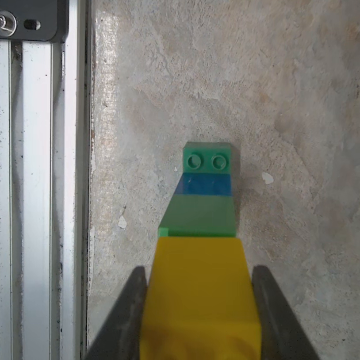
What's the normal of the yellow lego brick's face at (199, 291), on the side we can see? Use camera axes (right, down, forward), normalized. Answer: x=-0.04, y=-0.92, z=-0.38
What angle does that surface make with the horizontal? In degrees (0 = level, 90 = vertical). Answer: 86 deg
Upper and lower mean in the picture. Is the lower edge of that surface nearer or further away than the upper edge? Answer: nearer
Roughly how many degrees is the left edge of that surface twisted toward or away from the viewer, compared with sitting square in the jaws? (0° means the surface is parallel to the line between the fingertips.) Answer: 2 deg away from the viewer
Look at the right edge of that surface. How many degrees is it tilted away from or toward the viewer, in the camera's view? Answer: 2 deg toward the viewer
